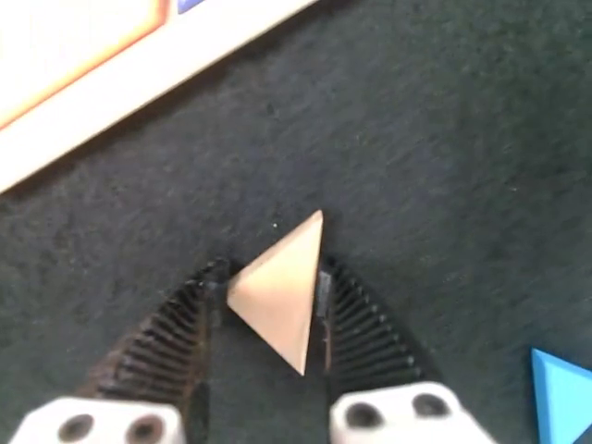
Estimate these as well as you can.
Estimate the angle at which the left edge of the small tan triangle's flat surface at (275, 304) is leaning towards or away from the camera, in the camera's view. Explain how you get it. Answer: Normal (right, down, forward): x=0.07, y=0.31, z=-0.95
Result: Towards by 1°.
